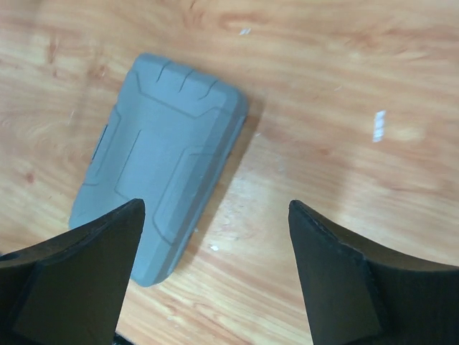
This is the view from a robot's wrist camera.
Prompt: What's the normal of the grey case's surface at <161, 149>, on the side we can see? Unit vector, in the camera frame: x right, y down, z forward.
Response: [-0.29, -0.05, -0.95]

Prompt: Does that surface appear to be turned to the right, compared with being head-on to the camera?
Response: nope

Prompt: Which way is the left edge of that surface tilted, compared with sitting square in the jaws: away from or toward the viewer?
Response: away from the viewer

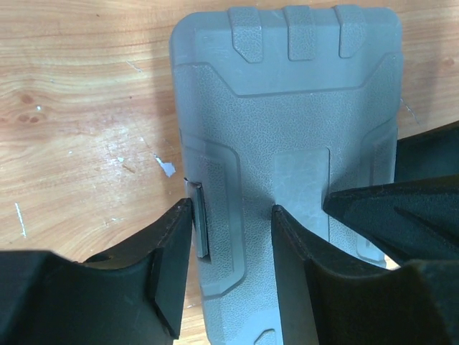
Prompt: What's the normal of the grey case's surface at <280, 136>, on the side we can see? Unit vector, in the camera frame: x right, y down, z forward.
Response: [0.20, 0.22, -0.96]

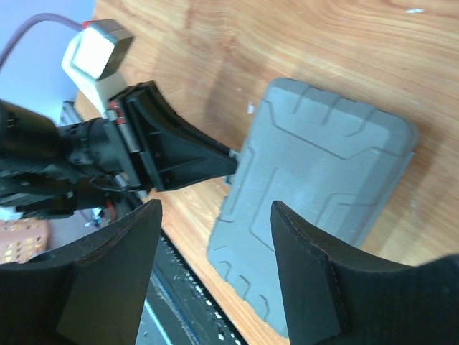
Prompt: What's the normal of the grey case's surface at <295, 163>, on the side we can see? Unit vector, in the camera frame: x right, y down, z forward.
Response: [-0.68, 0.03, -0.73]

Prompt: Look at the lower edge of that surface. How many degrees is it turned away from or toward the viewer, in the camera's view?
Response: away from the viewer by 1°

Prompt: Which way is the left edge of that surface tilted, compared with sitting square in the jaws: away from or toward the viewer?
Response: away from the viewer

